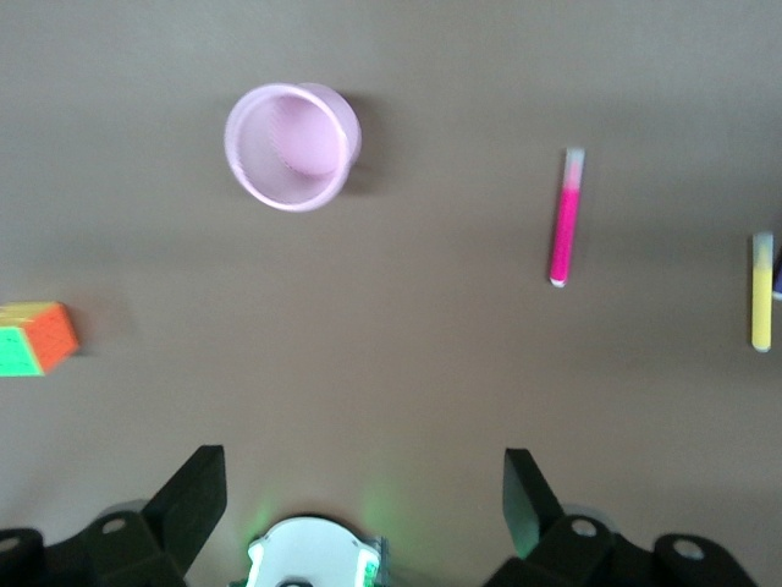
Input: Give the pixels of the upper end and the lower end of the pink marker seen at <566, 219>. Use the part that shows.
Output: <576, 148> and <557, 286>
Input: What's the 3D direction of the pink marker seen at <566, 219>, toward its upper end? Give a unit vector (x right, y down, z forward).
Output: [-0.01, -0.92, -0.39]
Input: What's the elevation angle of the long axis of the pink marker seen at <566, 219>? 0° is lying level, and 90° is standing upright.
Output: 3°
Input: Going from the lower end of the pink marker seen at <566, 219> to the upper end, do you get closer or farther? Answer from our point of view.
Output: closer
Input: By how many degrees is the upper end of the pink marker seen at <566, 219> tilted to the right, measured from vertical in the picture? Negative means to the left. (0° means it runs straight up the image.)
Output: 8
